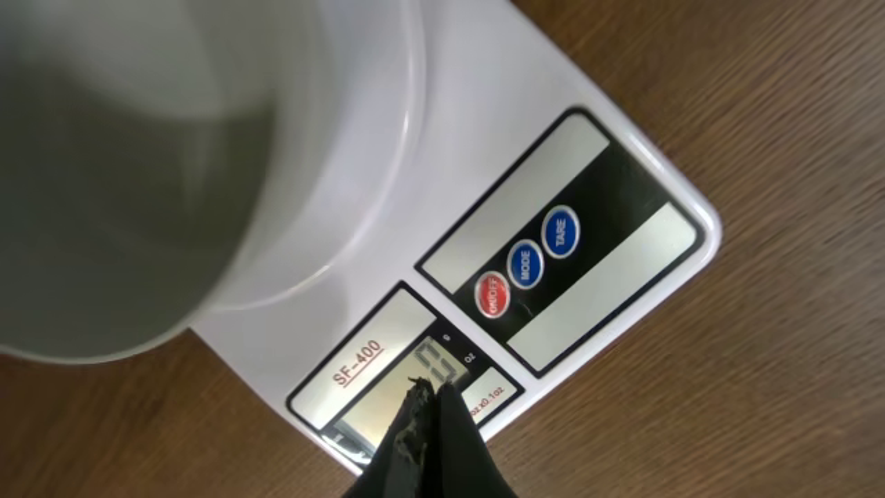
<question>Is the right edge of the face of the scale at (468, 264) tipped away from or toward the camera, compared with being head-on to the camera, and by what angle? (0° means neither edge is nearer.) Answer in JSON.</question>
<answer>{"direction": "toward", "degrees": 4}</answer>
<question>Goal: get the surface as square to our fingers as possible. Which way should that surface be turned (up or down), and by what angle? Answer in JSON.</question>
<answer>{"turn": "down", "degrees": 9}</answer>
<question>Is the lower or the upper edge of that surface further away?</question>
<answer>Lower</answer>
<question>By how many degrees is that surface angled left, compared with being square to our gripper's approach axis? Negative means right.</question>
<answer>7</answer>
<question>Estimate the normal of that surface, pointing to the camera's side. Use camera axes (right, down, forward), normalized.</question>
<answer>(-0.12, 0.28, -0.95)</answer>
